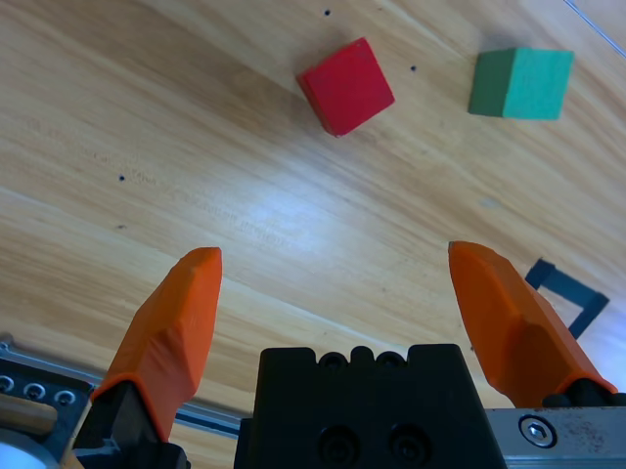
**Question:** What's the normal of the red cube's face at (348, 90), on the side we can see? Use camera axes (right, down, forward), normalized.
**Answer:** [0.15, 0.35, -0.93]

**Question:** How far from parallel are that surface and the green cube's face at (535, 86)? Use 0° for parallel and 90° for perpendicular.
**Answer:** 1 degree.

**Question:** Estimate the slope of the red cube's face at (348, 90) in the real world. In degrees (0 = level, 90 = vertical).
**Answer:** 1 degree.

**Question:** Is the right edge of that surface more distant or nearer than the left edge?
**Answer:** More distant.

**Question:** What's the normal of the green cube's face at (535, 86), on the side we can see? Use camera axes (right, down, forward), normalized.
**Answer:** [0.16, 0.33, -0.93]

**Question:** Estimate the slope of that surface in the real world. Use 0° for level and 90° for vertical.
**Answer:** 2 degrees.

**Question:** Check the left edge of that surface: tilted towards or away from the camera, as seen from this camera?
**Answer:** Towards the camera.

